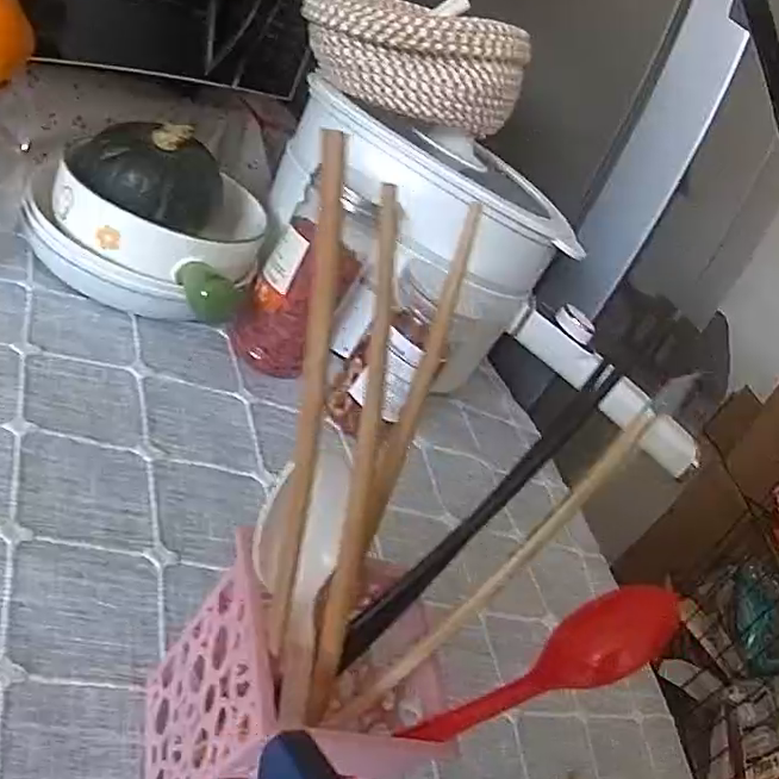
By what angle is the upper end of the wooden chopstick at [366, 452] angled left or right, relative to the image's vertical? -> 8° right.
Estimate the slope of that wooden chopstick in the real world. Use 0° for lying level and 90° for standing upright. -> 64°.
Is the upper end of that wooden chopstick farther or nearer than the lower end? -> Nearer.
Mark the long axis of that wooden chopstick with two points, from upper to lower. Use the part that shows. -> [389, 182] and [312, 720]
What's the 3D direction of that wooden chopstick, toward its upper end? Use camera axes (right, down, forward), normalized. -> x=0.14, y=-0.94, z=-0.30
